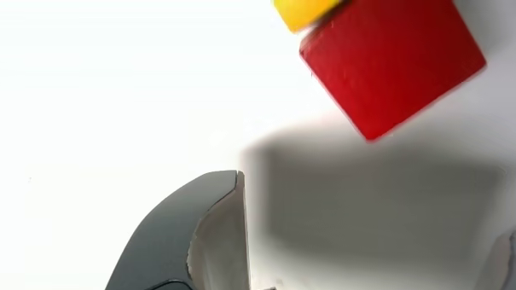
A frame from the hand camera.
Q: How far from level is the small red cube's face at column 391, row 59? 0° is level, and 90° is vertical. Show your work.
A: Normal (right, down, forward): x=-0.15, y=0.37, z=-0.92
Up: x=-0.14, y=0.37, z=-0.92
Result: 1°
